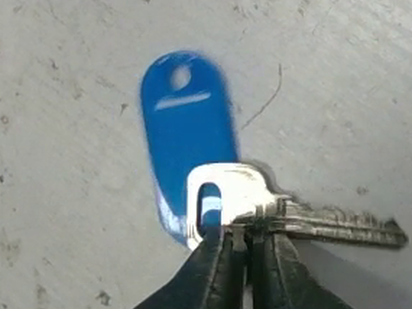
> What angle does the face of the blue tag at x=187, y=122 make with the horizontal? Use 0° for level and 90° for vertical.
2°
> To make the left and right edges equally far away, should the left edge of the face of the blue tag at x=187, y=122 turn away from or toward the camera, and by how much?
turn it toward the camera by 26°
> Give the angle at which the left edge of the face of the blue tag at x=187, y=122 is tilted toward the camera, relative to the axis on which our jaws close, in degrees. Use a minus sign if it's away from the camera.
-20
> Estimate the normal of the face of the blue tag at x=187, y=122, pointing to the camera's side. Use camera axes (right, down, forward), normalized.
(-0.42, 0.03, -0.91)
